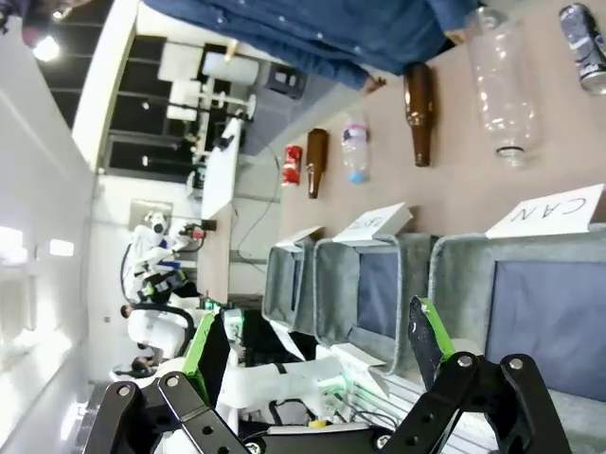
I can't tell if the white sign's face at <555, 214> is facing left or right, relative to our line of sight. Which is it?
Left.
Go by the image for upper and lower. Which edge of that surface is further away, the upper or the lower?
Upper.
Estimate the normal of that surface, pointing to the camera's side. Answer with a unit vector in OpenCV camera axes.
[-0.46, -0.88, -0.08]
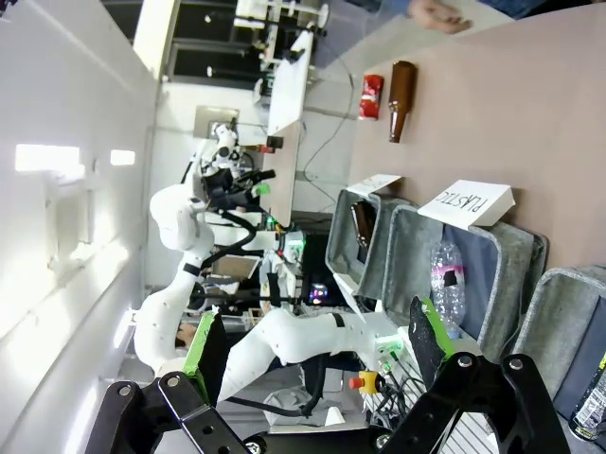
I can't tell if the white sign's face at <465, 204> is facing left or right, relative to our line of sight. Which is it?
Left.
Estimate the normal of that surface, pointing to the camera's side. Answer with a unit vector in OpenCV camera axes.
[-0.54, -0.79, -0.29]
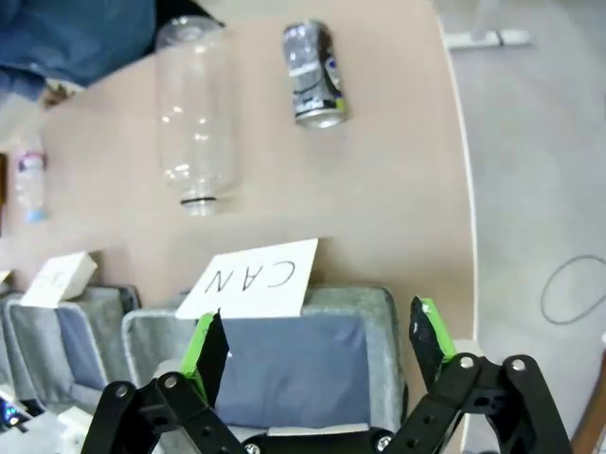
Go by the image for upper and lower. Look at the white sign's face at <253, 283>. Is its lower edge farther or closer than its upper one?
Closer.
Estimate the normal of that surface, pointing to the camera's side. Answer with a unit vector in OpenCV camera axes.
[-0.31, -0.85, -0.43]
